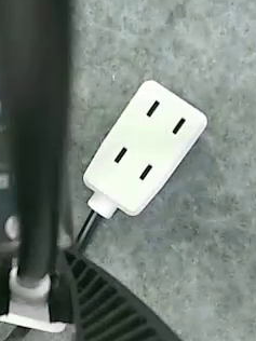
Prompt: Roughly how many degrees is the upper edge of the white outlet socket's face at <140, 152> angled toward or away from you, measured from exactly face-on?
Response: 5° away.

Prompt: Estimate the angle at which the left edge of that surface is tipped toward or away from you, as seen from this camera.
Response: 5° toward.

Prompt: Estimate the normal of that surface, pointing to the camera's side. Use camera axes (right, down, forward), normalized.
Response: [0.07, -0.05, -1.00]

